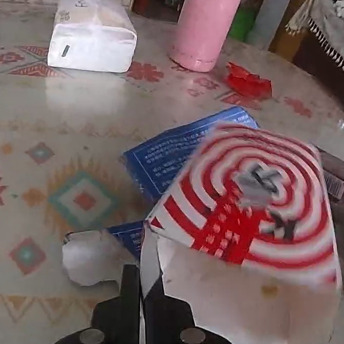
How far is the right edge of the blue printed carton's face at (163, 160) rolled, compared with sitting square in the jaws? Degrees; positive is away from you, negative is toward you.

-3

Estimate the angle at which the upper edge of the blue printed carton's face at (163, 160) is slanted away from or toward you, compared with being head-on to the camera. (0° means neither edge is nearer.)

35° away

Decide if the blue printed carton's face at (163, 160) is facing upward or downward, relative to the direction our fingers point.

Up

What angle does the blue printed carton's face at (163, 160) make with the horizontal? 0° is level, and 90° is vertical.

21°

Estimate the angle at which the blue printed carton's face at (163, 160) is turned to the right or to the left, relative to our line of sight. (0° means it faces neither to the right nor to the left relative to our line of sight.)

1° right

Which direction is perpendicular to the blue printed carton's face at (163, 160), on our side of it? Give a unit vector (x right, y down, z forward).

(0.04, -0.55, -0.84)

